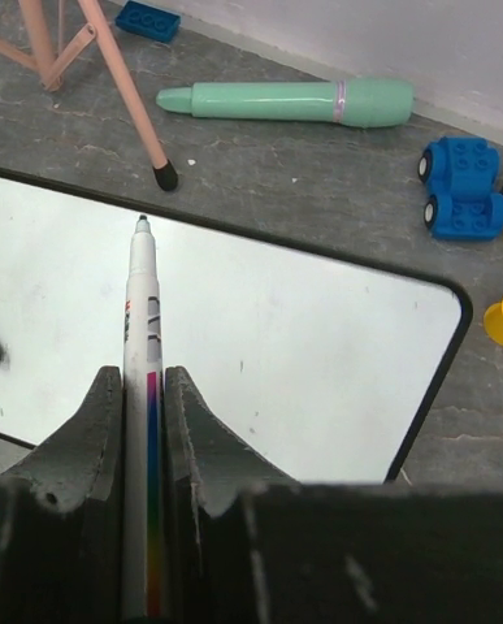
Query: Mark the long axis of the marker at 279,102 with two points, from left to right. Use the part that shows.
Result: 156,101 and 412,102
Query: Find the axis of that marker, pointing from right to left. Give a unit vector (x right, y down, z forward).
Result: (-1.00, -0.07, 0.03)
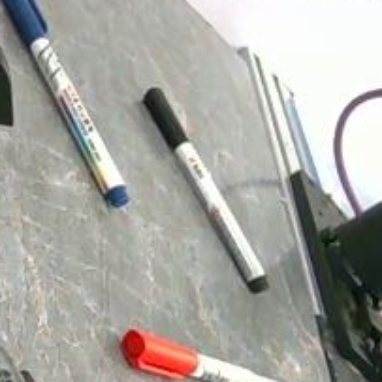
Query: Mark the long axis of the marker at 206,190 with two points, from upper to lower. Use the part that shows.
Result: 149,90 and 264,291
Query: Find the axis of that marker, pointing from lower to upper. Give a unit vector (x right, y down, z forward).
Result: (-0.46, -0.84, 0.29)
